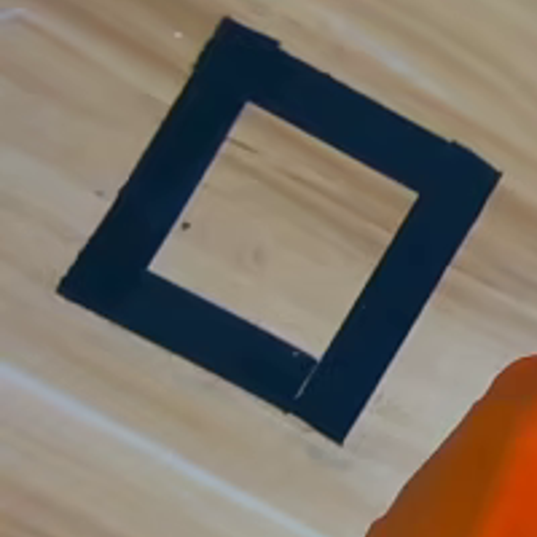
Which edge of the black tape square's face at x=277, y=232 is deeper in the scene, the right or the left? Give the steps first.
Normal (right, down, forward): [-0.42, -0.08, -0.91]
Result: the left edge
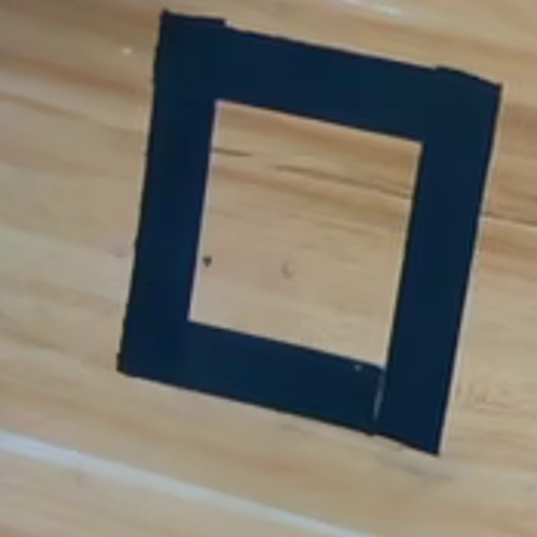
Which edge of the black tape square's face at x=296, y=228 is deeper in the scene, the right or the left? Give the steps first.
Normal (right, down, forward): [-0.59, 0.07, -0.80]
Result: the left edge
